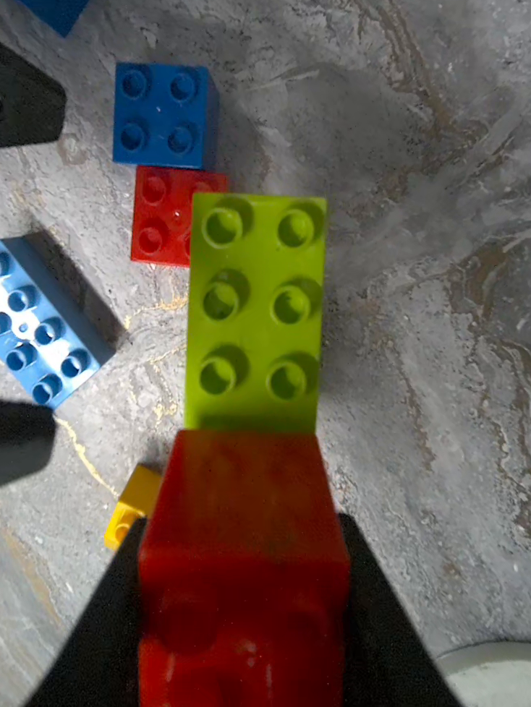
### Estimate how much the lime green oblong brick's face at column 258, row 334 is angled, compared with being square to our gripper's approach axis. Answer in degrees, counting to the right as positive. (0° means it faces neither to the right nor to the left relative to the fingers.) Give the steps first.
Normal (right, down, forward): (-0.01, 0.17, -0.99)
Fingers: (-0.03, -0.58, 0.82)
Result: -3

